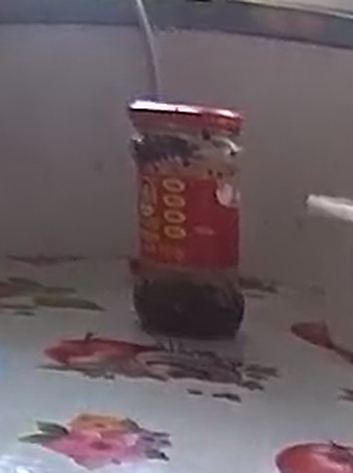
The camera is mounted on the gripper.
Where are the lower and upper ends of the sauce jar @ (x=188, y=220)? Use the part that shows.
(x=186, y=338) and (x=185, y=104)
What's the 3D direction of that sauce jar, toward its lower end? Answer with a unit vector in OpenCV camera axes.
[-0.05, 0.99, 0.14]
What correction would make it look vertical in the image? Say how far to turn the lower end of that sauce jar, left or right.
0°
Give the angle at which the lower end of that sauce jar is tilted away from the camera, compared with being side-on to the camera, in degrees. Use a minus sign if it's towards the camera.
7
